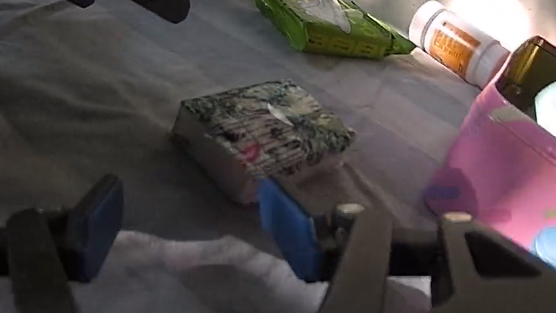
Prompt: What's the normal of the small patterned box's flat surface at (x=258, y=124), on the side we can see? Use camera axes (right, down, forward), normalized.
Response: (0.35, -0.70, -0.62)

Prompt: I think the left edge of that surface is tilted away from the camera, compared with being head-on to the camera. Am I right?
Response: No.

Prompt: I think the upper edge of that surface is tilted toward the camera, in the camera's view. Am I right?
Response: No.

